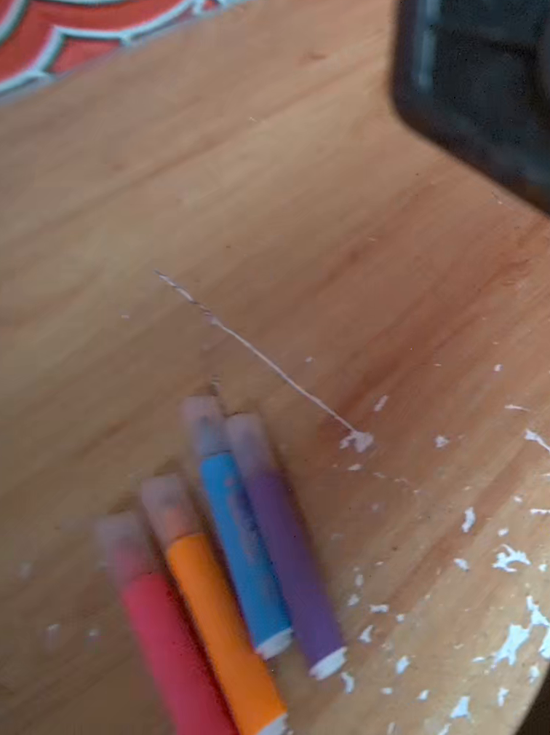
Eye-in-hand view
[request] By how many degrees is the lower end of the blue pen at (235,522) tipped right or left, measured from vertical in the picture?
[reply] Right by 17 deg.
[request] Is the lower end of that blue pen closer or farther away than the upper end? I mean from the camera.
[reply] Closer.
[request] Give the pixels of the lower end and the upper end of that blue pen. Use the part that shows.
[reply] (276,654) and (196,395)
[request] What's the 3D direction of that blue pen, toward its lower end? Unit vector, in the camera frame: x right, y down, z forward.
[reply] [0.29, 0.80, -0.52]
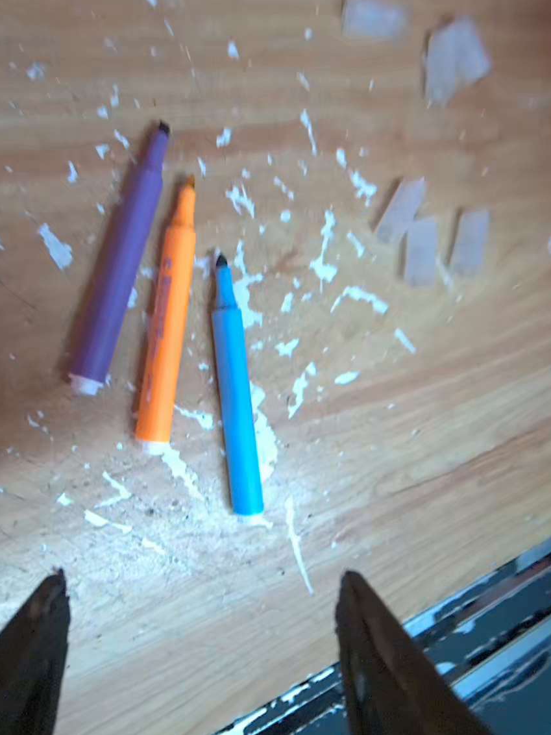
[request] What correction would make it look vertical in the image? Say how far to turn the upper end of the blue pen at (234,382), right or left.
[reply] Turn it right by 6 deg.
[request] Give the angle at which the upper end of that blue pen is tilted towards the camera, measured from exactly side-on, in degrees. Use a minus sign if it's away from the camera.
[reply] 4
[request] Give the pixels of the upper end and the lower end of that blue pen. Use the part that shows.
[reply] (220,254) and (248,516)
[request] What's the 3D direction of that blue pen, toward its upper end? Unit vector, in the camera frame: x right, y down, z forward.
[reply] [-0.11, -0.99, -0.04]
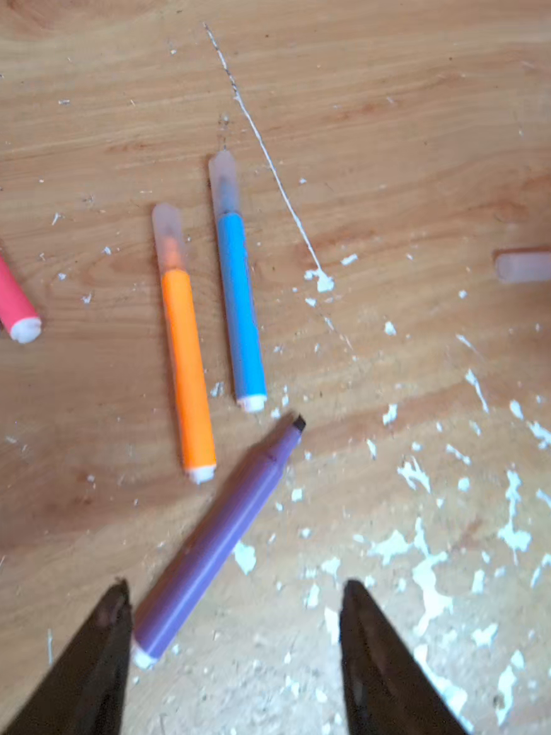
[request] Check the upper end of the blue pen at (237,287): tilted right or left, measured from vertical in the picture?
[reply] Left.
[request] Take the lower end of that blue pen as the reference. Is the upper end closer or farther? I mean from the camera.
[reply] Farther.
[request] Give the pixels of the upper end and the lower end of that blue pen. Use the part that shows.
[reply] (217,151) and (255,412)
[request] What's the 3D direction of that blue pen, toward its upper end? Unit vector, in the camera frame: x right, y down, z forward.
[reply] [-0.16, -0.96, 0.21]
